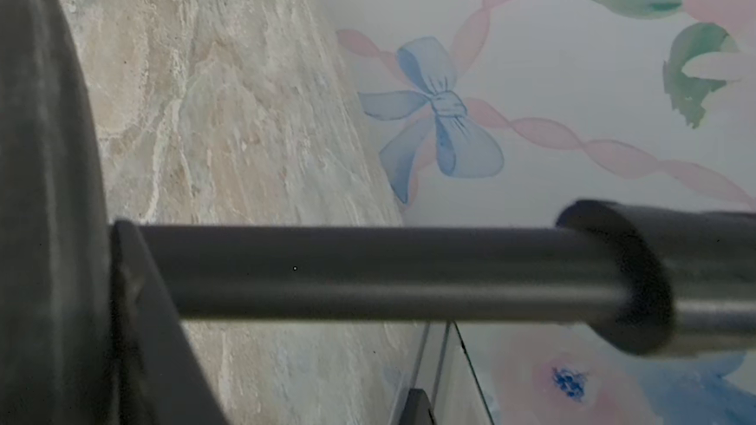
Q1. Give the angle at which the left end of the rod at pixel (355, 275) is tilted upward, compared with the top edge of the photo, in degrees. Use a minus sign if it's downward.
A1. 0

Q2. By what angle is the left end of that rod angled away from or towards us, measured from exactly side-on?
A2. Towards by 25°

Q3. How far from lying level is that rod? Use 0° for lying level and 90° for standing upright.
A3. 49°

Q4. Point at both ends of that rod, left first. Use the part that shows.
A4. (144, 275) and (630, 276)

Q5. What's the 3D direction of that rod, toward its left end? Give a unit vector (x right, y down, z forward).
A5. [-0.90, 0.10, -0.43]

